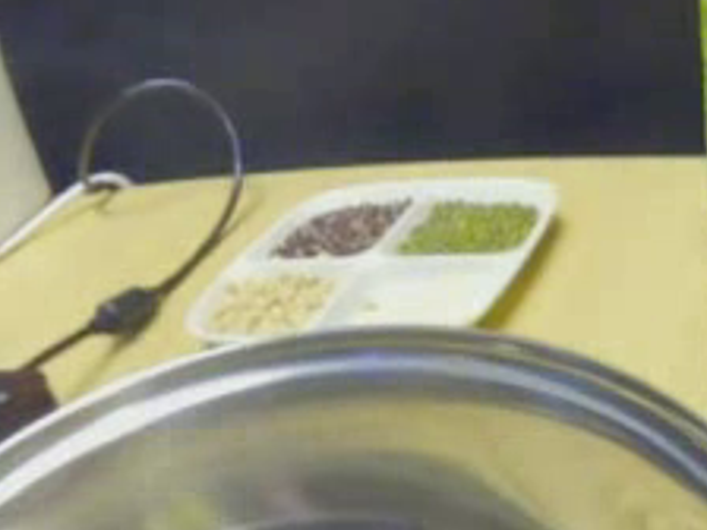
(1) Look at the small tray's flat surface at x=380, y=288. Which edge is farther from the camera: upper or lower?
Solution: upper
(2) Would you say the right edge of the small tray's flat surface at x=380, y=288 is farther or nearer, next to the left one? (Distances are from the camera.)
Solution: nearer
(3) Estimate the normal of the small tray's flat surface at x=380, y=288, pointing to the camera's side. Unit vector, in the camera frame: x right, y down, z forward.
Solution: (-0.25, -0.85, -0.47)
